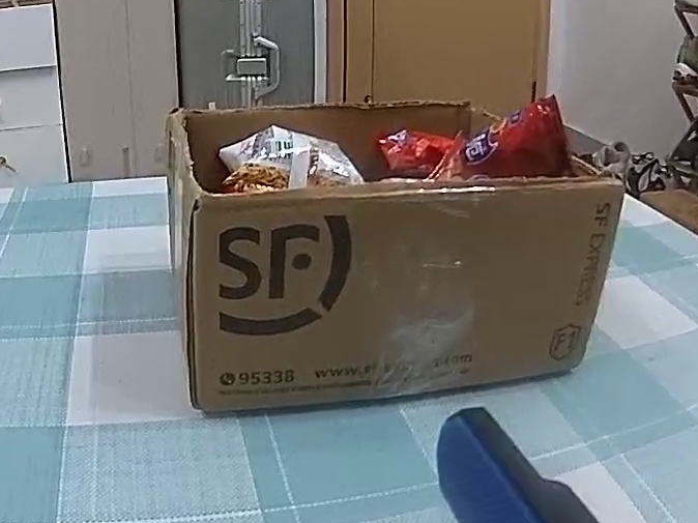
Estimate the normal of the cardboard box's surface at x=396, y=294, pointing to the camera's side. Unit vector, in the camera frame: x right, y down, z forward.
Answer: (0.26, 0.41, -0.87)
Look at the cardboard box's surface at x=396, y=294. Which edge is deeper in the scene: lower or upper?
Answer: Lower
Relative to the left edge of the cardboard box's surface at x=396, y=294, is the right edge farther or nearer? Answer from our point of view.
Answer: Farther
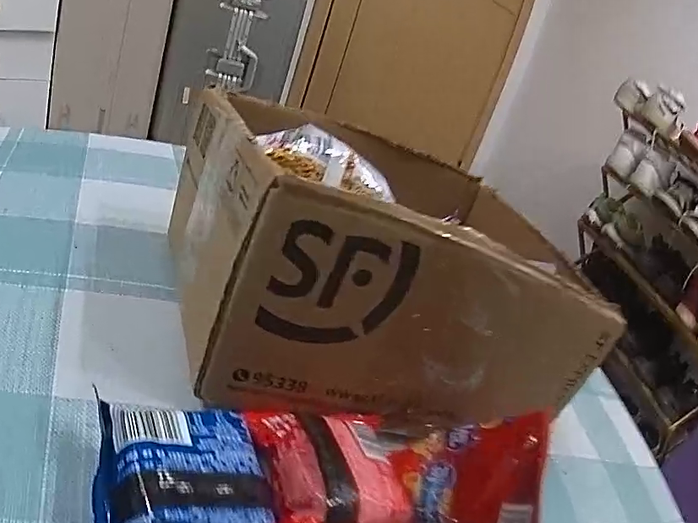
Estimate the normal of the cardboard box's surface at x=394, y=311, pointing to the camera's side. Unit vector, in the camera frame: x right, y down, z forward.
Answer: (0.27, 0.49, -0.83)
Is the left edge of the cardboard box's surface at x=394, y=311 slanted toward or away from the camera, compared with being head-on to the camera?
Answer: Toward
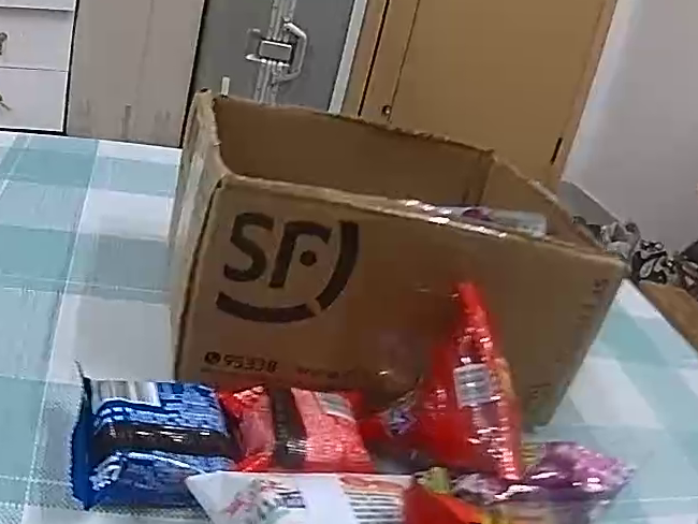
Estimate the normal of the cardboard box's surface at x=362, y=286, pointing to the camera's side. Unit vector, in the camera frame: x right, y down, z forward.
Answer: (0.19, 0.44, -0.87)
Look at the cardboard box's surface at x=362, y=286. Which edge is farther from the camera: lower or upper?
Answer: Lower
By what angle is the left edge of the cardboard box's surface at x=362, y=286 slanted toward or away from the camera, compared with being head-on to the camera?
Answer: Toward by 14°
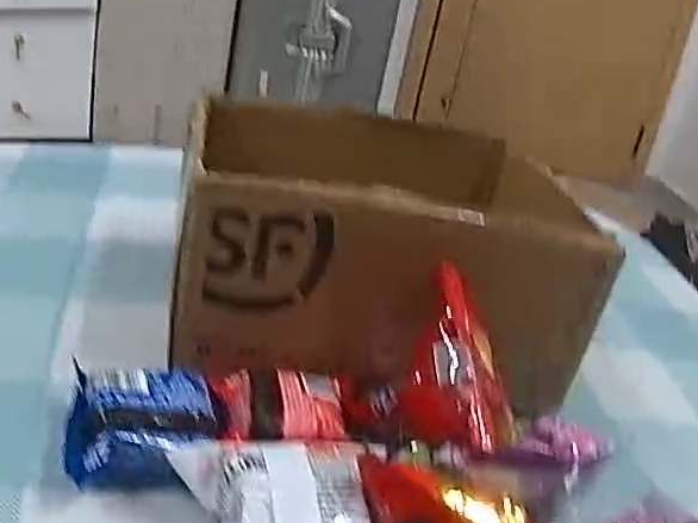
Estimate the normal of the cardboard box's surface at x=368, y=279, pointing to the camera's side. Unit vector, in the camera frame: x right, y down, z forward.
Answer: (0.12, 0.43, -0.89)
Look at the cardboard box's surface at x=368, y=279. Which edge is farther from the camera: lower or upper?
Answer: Lower
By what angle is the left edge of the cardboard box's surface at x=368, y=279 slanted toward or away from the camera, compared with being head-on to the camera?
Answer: Toward by 9°
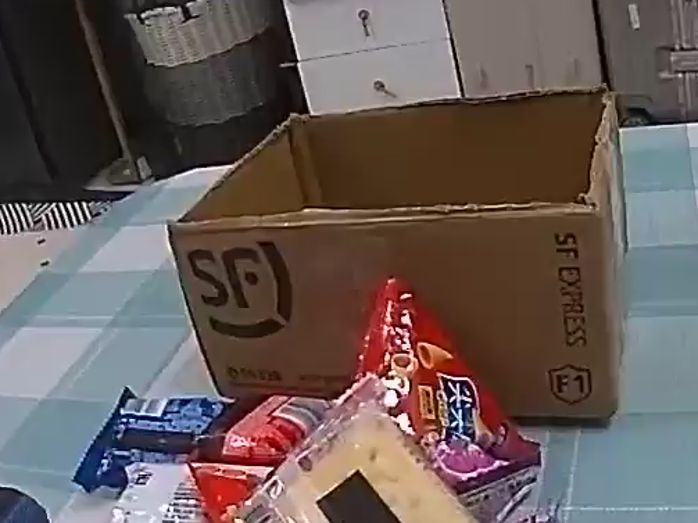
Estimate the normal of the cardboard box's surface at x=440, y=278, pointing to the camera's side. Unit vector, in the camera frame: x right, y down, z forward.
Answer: (-0.36, 0.48, -0.80)
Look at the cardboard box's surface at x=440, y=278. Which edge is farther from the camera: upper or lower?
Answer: Lower
